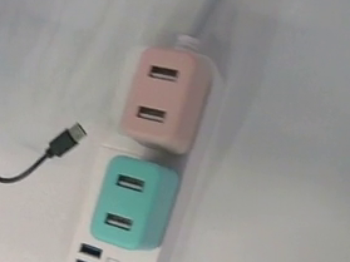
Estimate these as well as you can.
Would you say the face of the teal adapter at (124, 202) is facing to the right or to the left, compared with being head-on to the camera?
left
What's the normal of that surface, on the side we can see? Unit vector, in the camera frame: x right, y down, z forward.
[-0.20, -0.17, -0.96]
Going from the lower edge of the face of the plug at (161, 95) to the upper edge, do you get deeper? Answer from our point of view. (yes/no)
yes
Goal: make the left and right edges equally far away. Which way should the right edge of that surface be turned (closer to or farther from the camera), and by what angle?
turn it 15° farther from the camera
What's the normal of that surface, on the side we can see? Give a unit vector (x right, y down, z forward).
[-0.22, -0.17, -0.96]
